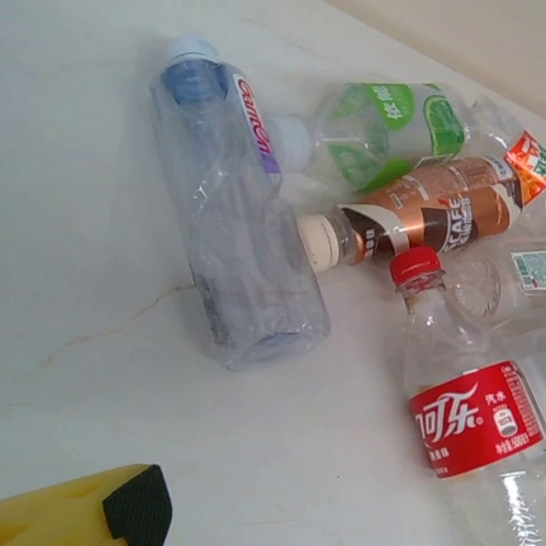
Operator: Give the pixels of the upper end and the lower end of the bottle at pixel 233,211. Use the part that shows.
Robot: 178,39 and 281,359
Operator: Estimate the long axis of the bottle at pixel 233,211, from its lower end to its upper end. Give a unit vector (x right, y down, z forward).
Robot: x=-0.29, y=-0.90, z=0.33
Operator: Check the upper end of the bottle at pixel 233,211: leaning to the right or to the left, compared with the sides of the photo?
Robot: to the left
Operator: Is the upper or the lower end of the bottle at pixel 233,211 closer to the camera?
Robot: the lower end
